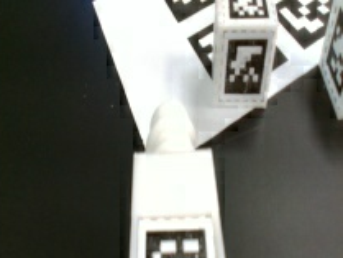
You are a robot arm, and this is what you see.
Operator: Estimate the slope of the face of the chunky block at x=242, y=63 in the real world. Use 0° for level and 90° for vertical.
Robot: 88°
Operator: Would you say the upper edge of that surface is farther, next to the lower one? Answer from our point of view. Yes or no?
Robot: no
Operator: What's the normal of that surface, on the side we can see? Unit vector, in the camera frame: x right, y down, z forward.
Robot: x=-0.09, y=0.63, z=-0.77
